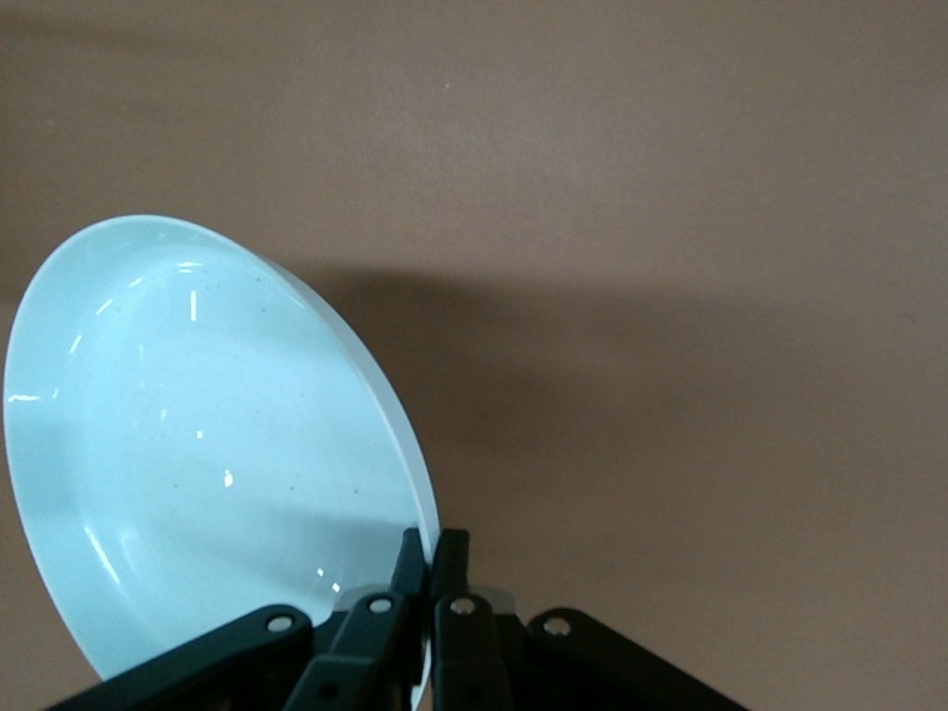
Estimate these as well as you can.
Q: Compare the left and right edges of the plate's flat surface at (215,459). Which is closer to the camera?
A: right
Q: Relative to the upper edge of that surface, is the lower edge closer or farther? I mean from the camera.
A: farther
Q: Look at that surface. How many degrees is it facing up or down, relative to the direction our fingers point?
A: down by 7 deg
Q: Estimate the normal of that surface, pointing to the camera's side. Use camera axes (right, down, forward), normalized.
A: [-0.25, 0.23, -0.94]
